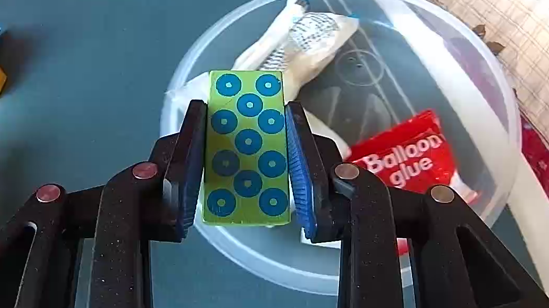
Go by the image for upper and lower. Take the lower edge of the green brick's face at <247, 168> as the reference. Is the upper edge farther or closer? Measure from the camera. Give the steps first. Normal (right, down, forward): [0.09, -0.19, -0.98]
Result: farther
